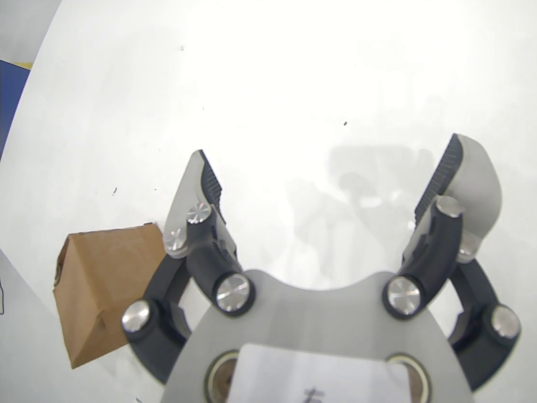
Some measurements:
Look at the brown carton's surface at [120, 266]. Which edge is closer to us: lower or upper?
Lower.
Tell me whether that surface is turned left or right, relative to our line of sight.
Right.
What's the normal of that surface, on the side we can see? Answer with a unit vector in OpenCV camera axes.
(0.55, -0.73, -0.39)
